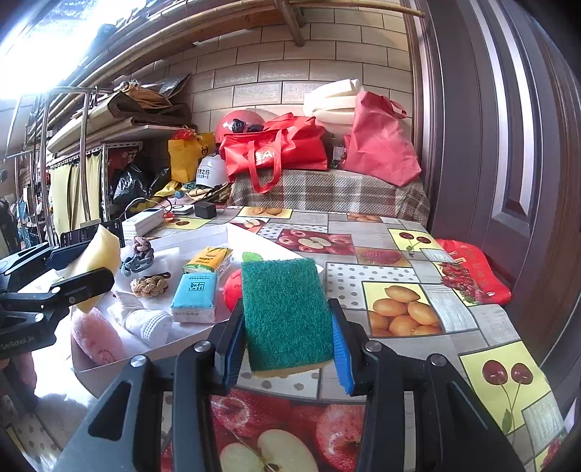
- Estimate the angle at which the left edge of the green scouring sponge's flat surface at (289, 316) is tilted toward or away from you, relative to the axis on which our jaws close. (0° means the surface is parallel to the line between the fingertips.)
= 4 degrees toward
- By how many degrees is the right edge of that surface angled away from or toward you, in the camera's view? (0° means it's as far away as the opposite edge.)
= 4 degrees away
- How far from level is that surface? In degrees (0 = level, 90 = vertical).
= 29 degrees
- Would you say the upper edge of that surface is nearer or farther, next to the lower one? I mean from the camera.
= Farther
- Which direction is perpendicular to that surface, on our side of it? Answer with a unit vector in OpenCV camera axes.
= (0.08, -0.65, -0.76)
